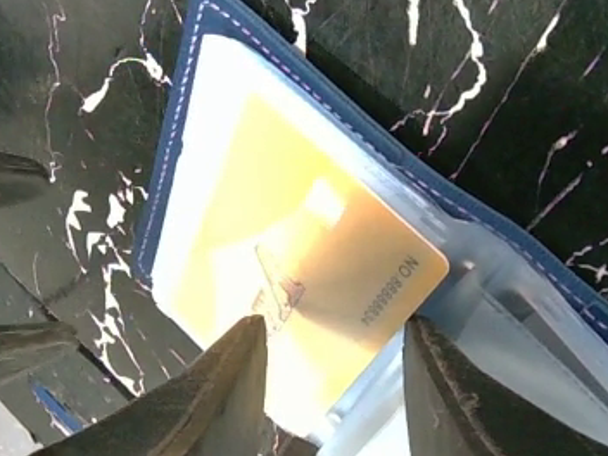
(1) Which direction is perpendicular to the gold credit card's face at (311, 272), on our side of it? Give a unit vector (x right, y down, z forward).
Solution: x=-0.62, y=0.40, z=-0.67
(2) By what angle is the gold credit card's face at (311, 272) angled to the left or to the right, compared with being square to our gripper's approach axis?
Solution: 37 degrees left.
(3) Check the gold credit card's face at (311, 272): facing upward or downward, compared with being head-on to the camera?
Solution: Down.
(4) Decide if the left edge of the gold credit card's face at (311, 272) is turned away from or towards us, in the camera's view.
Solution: Away.
